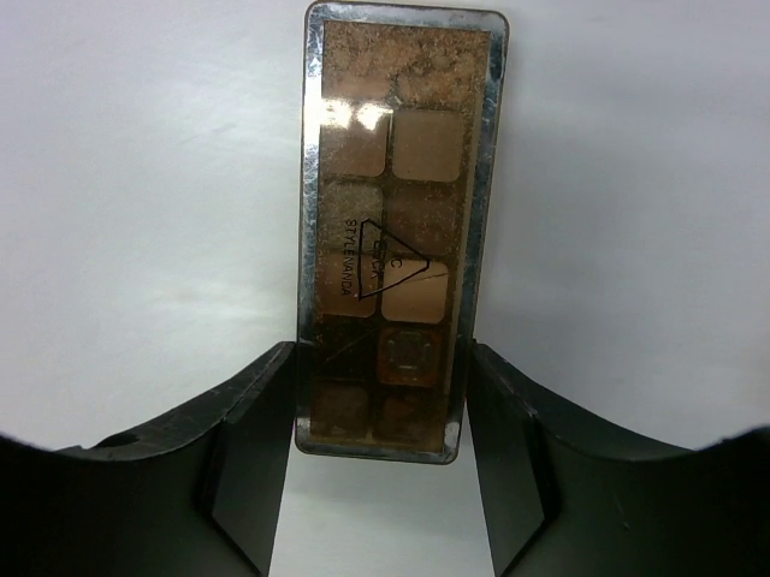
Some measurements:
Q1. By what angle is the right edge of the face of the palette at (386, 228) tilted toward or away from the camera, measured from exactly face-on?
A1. Toward by 1°.

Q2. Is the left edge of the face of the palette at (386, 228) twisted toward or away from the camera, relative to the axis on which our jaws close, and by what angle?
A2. Away by 1°.

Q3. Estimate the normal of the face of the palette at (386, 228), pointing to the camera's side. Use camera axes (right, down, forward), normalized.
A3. [-0.03, 0.24, -0.97]

